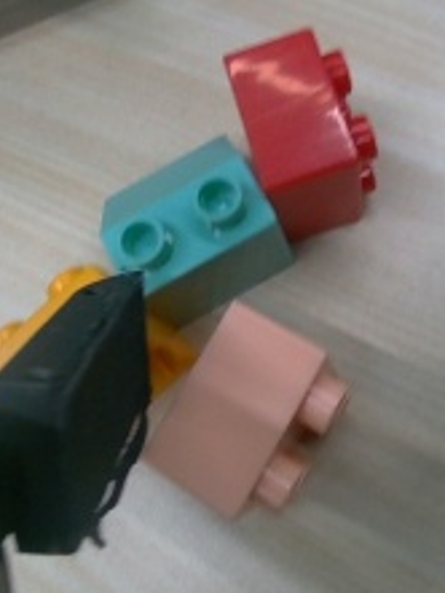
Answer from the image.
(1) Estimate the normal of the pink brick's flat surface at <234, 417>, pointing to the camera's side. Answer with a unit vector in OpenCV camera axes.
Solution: [-0.22, -0.22, -0.95]
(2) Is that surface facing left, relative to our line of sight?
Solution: Yes
